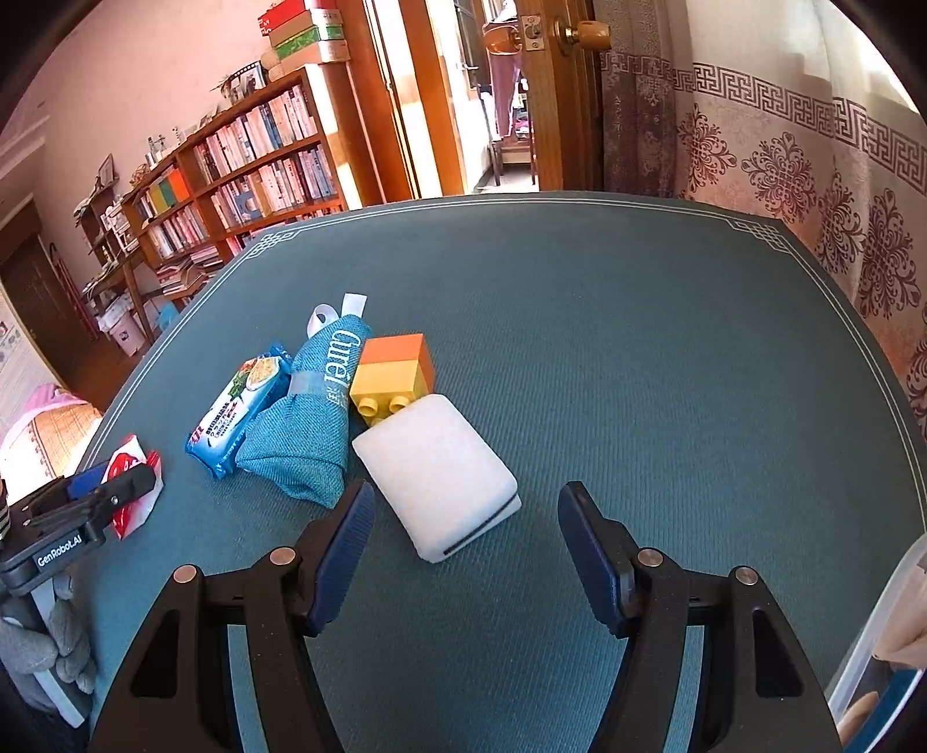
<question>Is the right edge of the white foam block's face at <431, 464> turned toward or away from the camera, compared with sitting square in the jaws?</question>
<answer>toward</answer>
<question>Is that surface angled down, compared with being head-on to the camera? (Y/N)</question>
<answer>N</answer>
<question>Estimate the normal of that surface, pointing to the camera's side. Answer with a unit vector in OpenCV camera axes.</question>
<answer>[-0.16, -0.63, -0.76]</answer>
